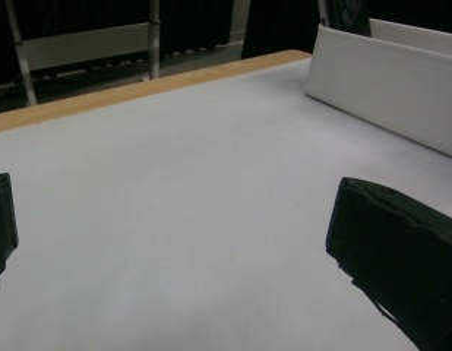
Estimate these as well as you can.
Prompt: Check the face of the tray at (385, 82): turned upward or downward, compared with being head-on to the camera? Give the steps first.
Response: Normal (right, down, forward): [-0.76, 0.34, -0.55]
Result: down

